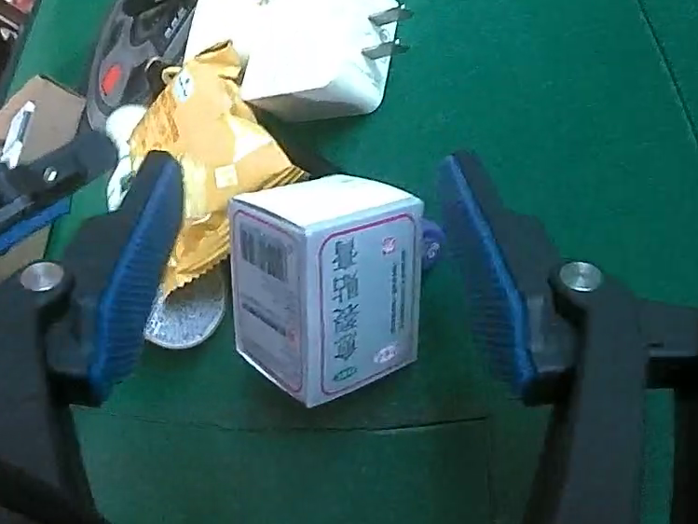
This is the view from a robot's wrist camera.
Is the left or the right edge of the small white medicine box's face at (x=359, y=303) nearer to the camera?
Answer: left
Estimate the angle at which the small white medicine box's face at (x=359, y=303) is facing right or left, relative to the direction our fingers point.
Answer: right by 32 degrees
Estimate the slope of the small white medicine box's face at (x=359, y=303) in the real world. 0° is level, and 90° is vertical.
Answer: 85 degrees
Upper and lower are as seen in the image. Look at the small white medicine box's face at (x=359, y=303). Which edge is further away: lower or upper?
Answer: lower
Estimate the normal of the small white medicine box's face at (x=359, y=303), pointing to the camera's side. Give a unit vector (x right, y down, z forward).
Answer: x=0.57, y=0.36, z=-0.74
